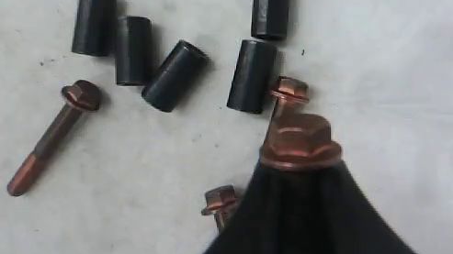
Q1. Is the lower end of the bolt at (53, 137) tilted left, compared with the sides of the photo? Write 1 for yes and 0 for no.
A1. 1

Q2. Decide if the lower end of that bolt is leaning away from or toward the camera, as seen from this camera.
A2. away from the camera

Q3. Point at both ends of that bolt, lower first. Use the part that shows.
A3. (13, 196) and (91, 83)

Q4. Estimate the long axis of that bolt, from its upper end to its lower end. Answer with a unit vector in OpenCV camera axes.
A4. x=-0.56, y=0.75, z=0.34

